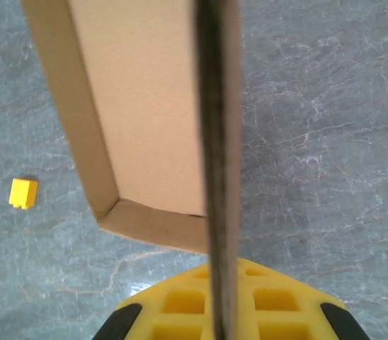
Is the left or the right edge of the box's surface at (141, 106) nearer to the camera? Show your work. Normal (right, down, forward): (-0.33, 0.55, -0.76)
Result: The right edge.
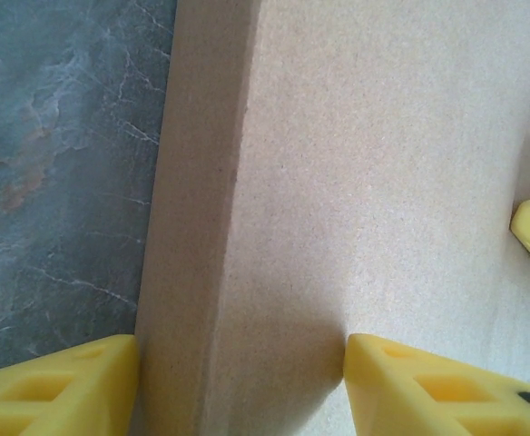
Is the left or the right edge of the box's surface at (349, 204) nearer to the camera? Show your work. Normal (right, down, forward): (0.65, 0.09, -0.75)
Result: The left edge.
